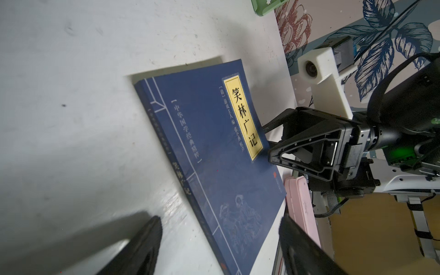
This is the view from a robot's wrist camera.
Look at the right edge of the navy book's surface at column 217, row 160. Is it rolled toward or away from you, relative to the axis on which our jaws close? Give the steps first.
Normal (right, down, forward): (0.75, -0.12, -0.66)
Line between the fingertips: (1.00, 0.00, 0.02)
Result: Away.

